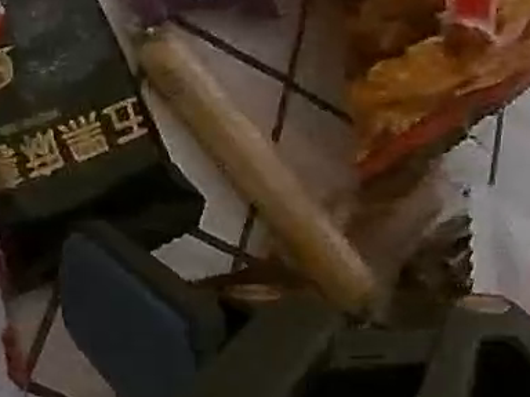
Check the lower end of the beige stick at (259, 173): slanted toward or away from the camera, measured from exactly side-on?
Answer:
Away
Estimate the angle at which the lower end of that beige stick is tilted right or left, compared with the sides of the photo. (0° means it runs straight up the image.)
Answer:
Right by 39°
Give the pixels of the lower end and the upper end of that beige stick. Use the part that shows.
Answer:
(368, 311) and (146, 36)
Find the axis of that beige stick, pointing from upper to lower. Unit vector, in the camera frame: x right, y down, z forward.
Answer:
x=0.63, y=0.76, z=0.17
